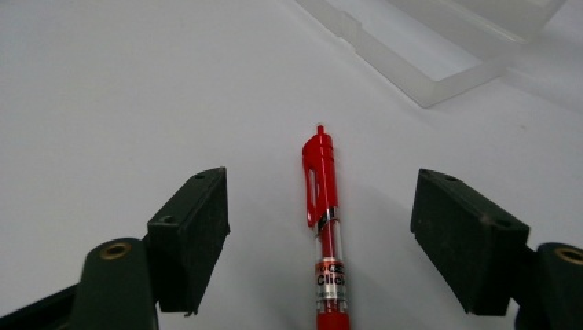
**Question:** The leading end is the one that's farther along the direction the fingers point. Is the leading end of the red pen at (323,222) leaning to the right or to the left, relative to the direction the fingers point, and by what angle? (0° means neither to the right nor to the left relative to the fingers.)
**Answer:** 2° to the left

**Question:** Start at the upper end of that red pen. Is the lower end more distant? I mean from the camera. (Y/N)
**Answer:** N

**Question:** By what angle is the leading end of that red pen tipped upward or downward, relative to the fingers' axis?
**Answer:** 36° upward

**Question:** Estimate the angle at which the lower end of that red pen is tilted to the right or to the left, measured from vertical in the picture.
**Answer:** 6° to the right

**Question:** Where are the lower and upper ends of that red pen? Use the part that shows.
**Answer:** (334,329) and (313,126)

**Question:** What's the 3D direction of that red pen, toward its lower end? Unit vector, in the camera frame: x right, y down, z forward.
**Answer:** x=0.03, y=0.81, z=-0.59

